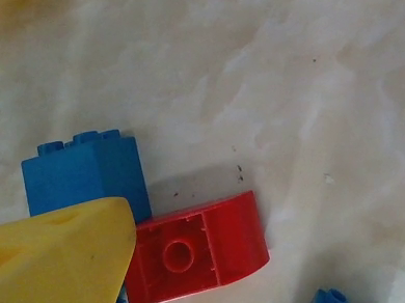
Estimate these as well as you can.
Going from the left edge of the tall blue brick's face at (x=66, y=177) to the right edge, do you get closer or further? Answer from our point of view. closer
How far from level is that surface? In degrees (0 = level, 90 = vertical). 1 degree
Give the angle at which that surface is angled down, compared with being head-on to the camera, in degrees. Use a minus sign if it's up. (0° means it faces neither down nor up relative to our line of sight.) 7
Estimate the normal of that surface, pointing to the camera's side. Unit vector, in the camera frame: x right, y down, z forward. (-0.36, 0.07, -0.93)
